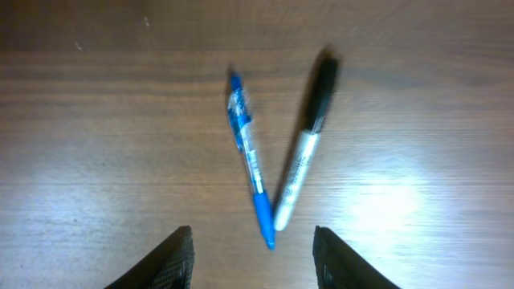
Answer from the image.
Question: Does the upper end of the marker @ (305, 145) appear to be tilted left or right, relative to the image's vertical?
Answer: right

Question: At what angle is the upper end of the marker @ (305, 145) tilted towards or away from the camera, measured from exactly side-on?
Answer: 19° towards

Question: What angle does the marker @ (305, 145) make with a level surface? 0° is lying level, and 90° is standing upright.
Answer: 0°

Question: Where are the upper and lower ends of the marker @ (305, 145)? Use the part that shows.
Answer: (333, 57) and (278, 231)

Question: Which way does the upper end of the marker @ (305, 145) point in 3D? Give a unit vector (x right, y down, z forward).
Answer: x=0.22, y=-0.91, z=-0.34

